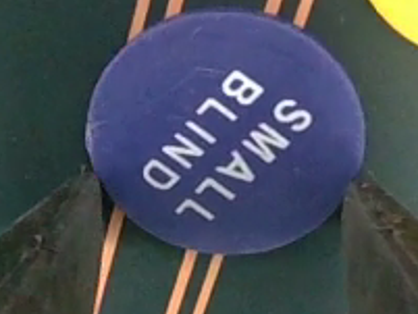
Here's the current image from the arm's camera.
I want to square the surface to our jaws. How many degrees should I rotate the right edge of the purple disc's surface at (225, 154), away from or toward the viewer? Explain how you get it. Normal (right, down, forward): (-0.07, 0.51, -0.86)
Line between the fingertips: (1.00, 0.00, -0.02)
Result: turn it away from the viewer by 3 deg
